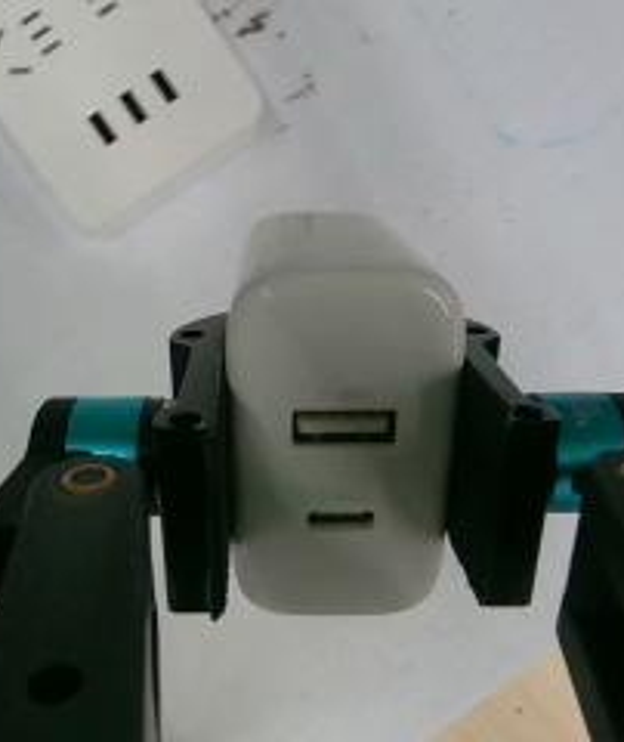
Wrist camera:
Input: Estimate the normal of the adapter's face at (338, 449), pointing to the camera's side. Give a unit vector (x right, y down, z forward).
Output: (0.08, 0.30, -0.95)
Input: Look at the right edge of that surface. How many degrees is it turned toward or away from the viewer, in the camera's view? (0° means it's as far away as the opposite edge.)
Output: 7 deg away from the viewer
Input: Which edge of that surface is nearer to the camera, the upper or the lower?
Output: the upper edge
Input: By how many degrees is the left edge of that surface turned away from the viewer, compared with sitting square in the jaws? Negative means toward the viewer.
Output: 0
